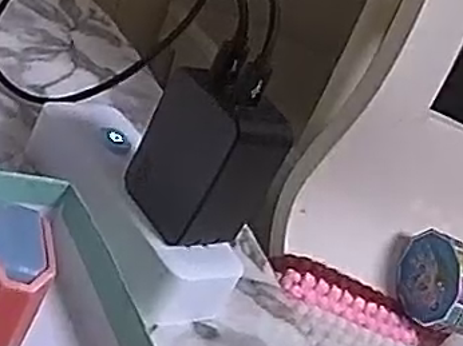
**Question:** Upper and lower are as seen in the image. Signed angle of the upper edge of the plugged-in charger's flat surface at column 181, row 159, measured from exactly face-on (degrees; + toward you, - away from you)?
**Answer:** 4

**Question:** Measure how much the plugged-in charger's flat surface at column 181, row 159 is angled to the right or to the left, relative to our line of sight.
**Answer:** To the left by 43°

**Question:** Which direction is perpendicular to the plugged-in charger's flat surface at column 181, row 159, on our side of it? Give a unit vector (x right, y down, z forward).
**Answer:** [-0.64, 0.04, -0.77]

